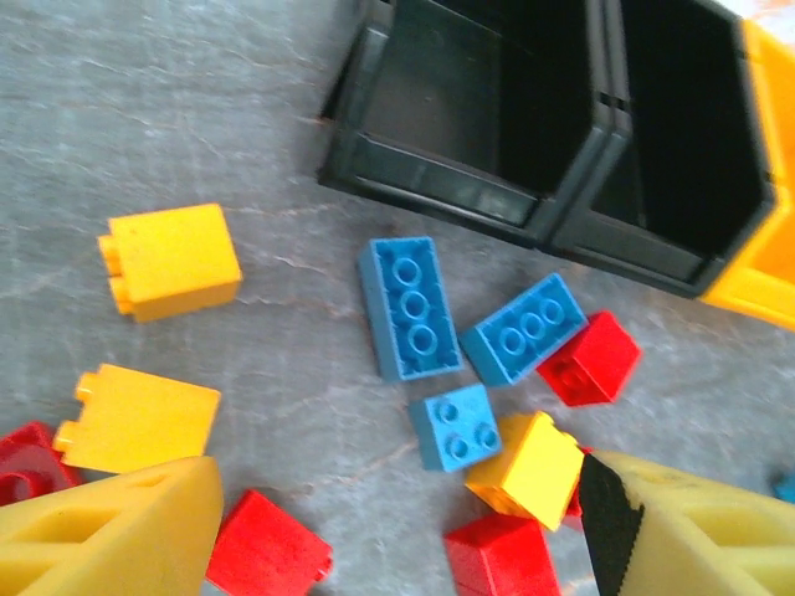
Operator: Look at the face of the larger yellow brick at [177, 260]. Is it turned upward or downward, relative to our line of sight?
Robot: Up.
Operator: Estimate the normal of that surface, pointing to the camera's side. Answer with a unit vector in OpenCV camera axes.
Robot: [0.38, -0.30, -0.88]
